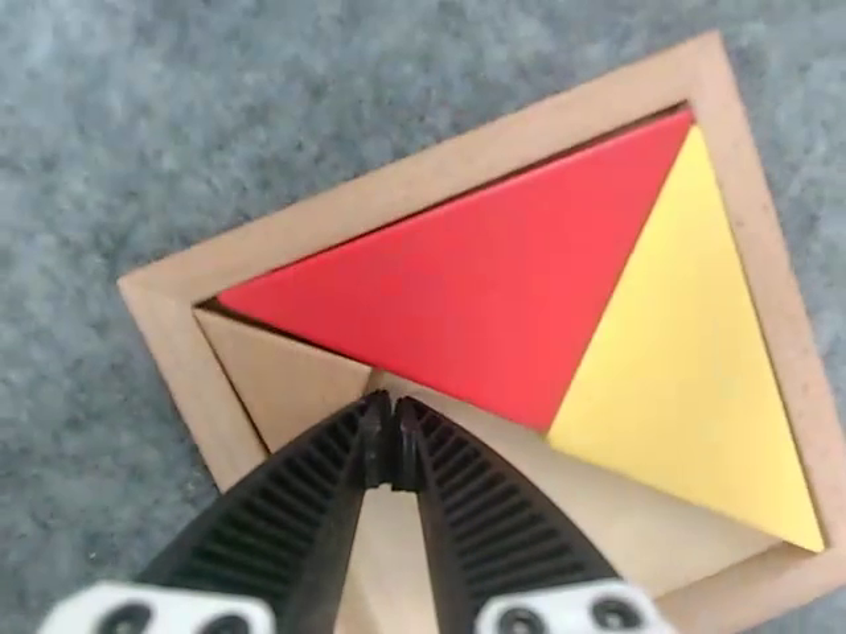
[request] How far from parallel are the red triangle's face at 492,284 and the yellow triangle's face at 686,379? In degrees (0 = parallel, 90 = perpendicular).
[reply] 1°.
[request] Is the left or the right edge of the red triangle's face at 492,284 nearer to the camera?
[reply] Left.
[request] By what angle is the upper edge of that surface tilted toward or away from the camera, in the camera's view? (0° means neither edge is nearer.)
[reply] Toward by 5°.
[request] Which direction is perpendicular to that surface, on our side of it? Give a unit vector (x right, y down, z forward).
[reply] x=0.08, y=0.15, z=-0.99
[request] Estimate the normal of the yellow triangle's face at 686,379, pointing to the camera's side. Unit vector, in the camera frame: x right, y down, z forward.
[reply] x=0.09, y=0.14, z=-0.99
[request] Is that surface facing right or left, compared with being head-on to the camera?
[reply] Right.
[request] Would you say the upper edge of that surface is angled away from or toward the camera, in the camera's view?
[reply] Toward.
